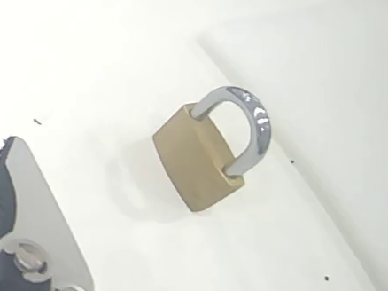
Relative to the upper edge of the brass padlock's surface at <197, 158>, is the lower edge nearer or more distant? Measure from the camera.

More distant

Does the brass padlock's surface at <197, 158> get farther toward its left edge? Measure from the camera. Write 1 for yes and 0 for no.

1

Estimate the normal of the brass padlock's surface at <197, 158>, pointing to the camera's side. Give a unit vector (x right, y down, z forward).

[-0.71, 0.17, -0.69]

